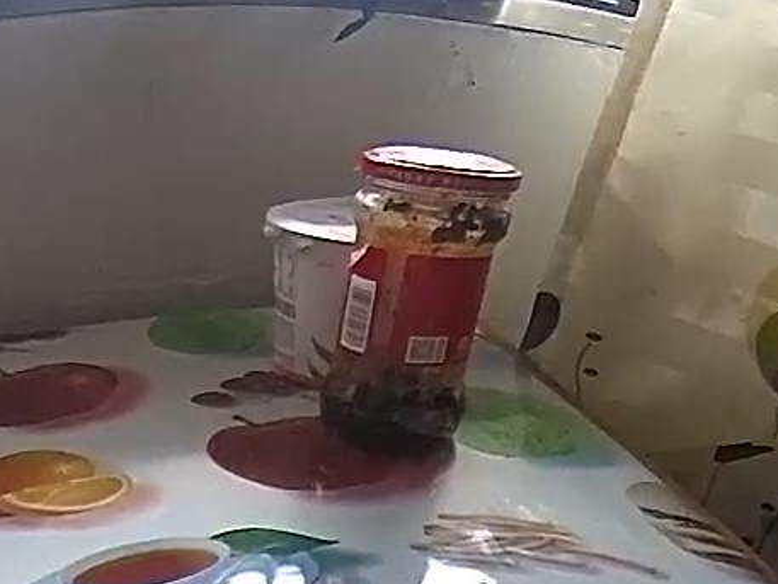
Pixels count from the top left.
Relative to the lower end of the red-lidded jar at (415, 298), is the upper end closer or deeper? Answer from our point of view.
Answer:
closer
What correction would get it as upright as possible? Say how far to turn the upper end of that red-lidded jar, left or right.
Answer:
turn it right by 2°
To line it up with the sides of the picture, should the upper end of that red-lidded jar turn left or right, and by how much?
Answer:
turn it left by 10°
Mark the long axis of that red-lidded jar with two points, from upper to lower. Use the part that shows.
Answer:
(443, 147) and (391, 452)
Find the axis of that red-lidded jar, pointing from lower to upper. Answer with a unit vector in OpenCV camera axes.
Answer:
[0.11, -0.96, -0.25]
